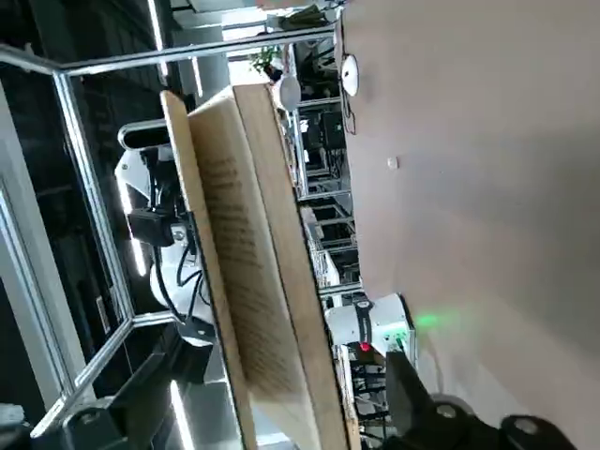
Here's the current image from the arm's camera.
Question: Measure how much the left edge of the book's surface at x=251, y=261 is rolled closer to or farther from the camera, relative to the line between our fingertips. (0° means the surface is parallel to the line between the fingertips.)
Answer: farther from the camera by 46°

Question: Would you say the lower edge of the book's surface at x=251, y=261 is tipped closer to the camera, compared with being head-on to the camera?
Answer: no

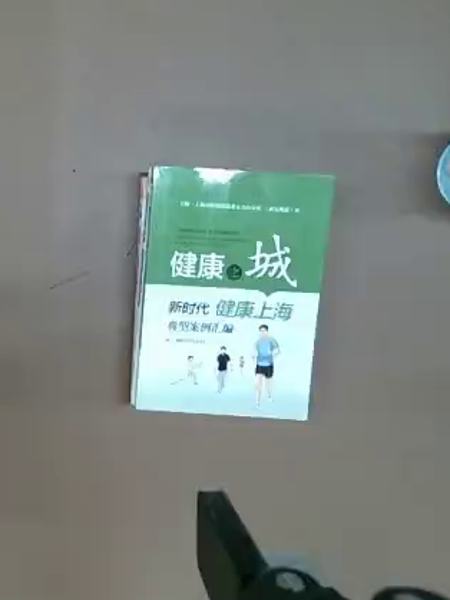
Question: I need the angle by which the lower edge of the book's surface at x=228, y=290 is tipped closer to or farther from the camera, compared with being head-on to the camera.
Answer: farther from the camera by 7°

